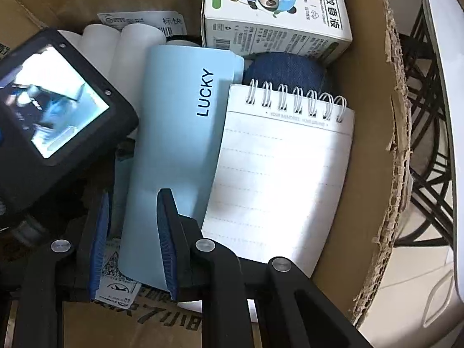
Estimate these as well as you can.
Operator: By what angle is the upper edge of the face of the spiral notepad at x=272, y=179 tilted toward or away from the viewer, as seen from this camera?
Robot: toward by 12 degrees
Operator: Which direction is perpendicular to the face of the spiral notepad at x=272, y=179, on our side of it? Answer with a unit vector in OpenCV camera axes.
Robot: (0.03, 0.19, -0.98)
